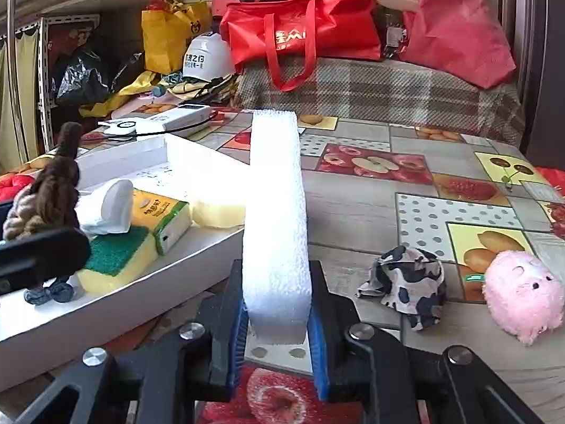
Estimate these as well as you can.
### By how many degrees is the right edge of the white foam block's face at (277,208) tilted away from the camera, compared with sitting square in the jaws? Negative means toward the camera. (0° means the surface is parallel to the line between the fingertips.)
-6

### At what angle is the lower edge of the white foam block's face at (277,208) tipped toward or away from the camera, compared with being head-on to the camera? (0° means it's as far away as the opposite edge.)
39° toward

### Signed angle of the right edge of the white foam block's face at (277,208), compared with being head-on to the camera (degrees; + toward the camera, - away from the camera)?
7

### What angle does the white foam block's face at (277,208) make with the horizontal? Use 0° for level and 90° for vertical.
21°

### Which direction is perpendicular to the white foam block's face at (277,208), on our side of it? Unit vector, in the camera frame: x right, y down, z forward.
(-0.08, -0.62, -0.78)

